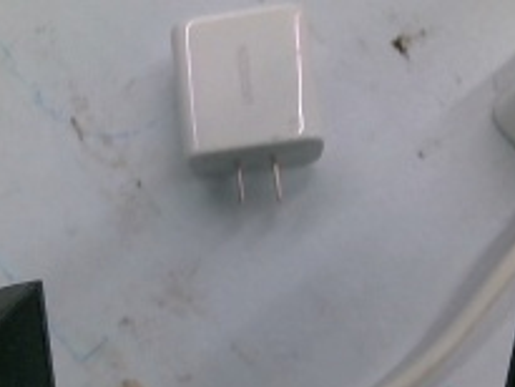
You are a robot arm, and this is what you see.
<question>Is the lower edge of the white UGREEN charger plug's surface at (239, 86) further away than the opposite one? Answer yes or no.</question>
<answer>no</answer>
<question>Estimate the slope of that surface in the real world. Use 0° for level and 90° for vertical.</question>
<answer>2 degrees</answer>
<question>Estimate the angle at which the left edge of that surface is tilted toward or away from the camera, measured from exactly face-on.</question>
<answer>away by 5 degrees</answer>
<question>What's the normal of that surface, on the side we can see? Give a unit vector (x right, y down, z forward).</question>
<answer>(-0.04, -0.26, -0.96)</answer>
